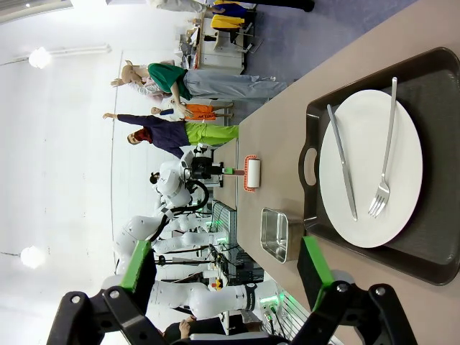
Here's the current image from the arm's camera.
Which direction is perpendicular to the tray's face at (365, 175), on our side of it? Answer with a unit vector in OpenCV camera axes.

[-0.95, -0.02, -0.32]

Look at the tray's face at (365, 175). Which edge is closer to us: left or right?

The right edge

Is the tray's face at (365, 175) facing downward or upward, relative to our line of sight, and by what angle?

Upward by 2°

